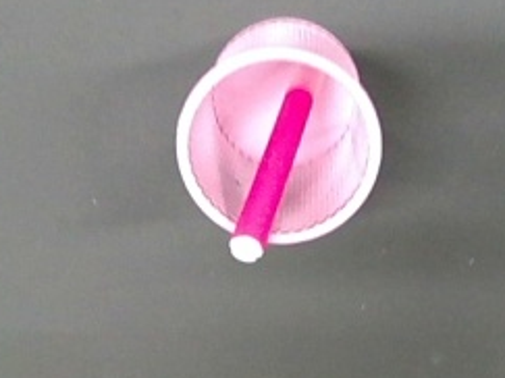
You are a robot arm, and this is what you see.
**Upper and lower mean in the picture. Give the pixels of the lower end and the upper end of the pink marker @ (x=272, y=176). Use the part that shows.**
(x=241, y=260) and (x=304, y=90)

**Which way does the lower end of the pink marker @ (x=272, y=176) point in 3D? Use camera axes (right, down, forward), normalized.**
(-0.29, 0.74, -0.60)

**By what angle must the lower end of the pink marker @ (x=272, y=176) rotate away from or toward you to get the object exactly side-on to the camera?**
Turn it away from me by 39 degrees.

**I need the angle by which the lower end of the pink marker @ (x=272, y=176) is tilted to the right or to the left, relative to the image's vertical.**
Left by 20 degrees.

